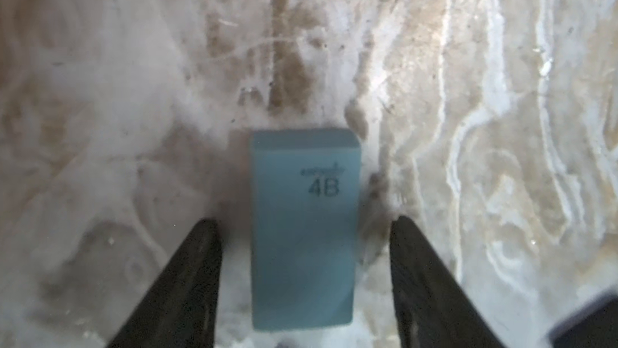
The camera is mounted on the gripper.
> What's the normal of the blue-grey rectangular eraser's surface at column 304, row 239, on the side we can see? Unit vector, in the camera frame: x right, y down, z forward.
x=0.10, y=0.53, z=-0.84
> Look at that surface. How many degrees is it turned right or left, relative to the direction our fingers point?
6° right
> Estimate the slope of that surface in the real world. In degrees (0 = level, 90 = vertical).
0°
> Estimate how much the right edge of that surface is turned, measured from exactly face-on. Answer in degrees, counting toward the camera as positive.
-6
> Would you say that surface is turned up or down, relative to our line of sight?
down
